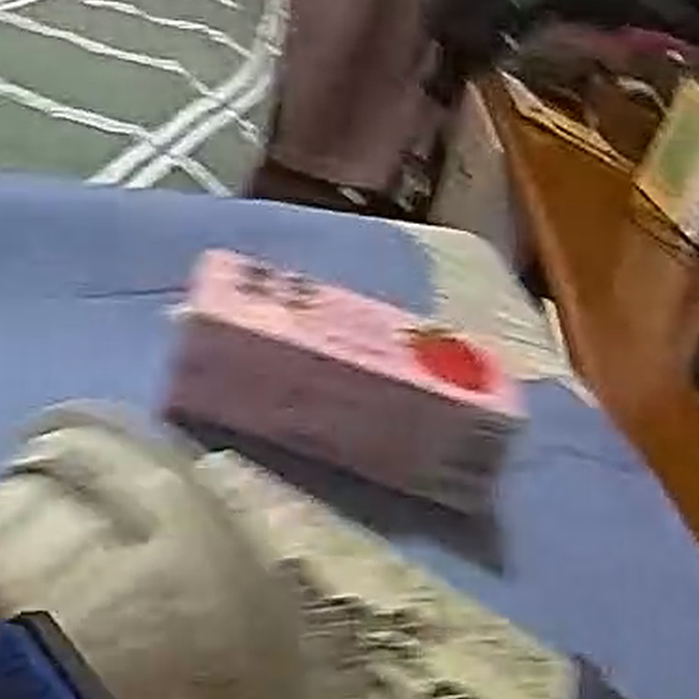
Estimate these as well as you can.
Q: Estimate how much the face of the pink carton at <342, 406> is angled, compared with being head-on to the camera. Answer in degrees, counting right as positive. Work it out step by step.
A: Normal (right, down, forward): [0.00, 0.41, -0.91]
Result: -1
